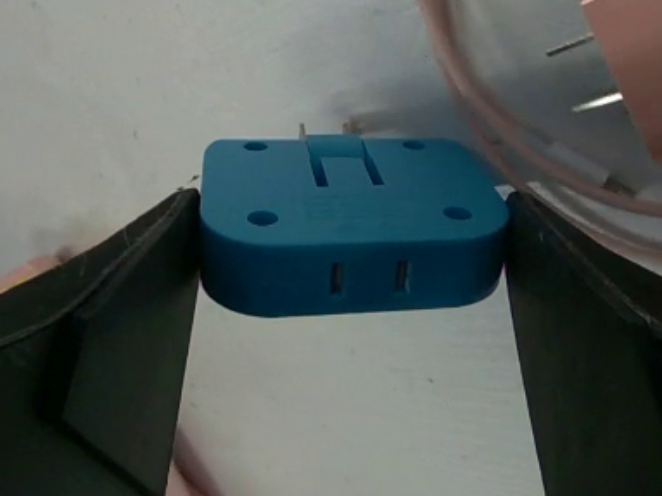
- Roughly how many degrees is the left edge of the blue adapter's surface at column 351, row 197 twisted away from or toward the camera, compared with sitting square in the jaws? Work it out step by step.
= Normal (right, down, forward): x=0.04, y=-0.86, z=-0.51
Line between the fingertips: x=1.00, y=0.00, z=-0.05
Result: toward by 4 deg
